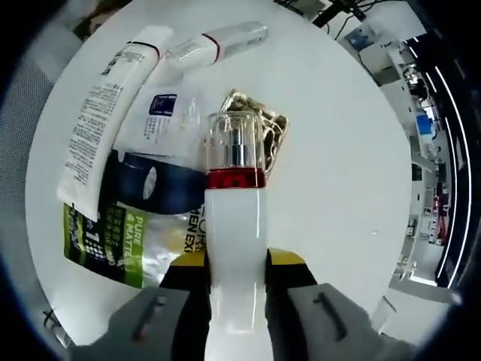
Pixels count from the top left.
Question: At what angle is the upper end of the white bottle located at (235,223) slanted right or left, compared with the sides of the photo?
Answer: 3 degrees left

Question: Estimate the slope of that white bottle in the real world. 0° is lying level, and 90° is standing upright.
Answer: 6 degrees

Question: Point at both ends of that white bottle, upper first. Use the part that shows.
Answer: (231,112) and (241,332)

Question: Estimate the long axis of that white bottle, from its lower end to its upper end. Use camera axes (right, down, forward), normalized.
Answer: (-0.05, -0.99, 0.12)

